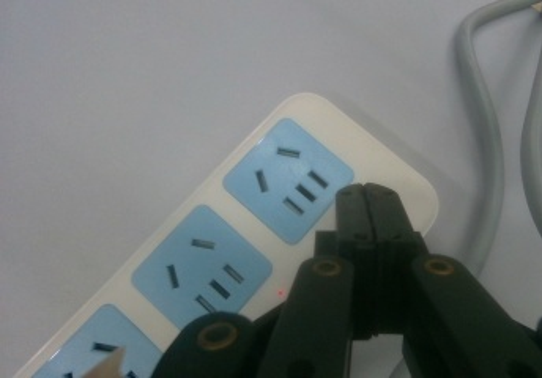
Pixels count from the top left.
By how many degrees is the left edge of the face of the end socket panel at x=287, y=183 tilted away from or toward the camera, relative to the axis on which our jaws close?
Toward the camera by 3°.
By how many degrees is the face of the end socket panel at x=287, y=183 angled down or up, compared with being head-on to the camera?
Up by 14°.
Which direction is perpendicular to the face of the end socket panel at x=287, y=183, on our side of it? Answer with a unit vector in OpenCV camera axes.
(-0.12, -0.22, -0.97)
